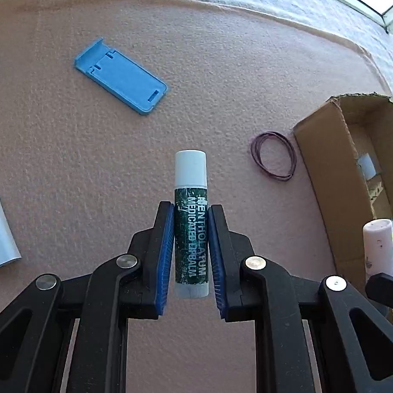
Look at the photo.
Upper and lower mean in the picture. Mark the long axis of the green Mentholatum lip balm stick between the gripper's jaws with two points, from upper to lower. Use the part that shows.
column 190, row 150 and column 191, row 298

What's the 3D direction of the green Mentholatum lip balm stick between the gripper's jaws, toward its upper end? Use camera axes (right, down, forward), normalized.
x=-0.01, y=-0.99, z=0.12

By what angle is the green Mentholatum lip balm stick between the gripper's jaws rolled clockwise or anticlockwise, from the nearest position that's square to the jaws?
Anticlockwise by 1 degree

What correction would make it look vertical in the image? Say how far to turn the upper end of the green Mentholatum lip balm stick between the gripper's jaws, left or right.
0 degrees

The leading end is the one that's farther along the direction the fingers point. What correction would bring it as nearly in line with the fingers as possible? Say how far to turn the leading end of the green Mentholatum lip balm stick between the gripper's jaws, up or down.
Turn it down by 56 degrees

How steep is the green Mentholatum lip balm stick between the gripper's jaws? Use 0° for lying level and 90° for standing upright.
5 degrees

